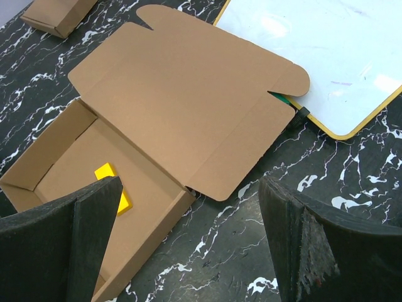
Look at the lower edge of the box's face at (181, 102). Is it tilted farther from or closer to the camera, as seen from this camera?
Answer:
Closer.
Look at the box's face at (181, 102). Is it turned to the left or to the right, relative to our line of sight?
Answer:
Left.
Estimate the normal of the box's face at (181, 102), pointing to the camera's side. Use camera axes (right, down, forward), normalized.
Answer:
x=-0.19, y=-0.40, z=-0.90
